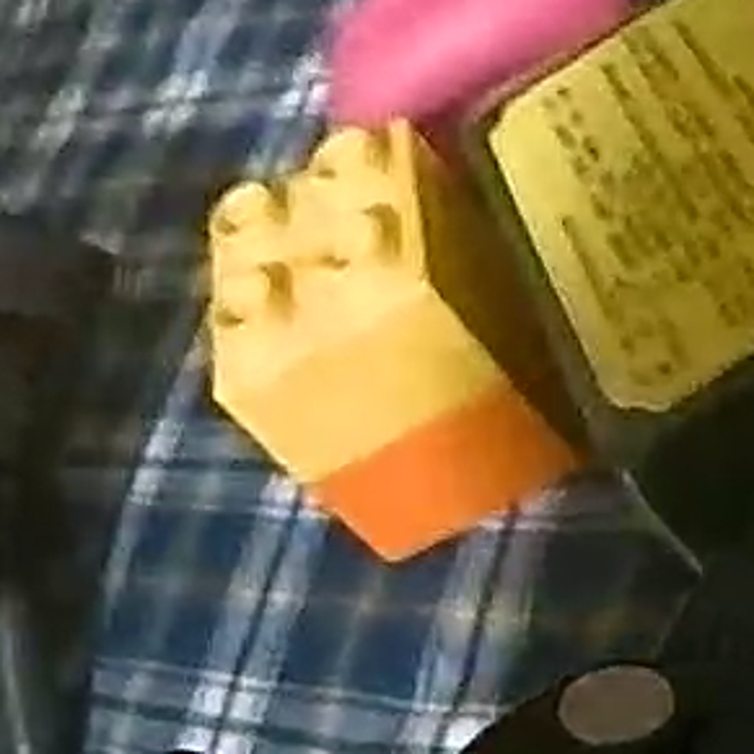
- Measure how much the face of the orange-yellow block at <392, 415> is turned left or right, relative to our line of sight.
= 6 degrees right
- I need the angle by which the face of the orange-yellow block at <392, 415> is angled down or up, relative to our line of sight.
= 47 degrees down
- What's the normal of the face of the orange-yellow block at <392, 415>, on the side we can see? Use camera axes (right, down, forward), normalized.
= (0.06, 0.71, -0.70)
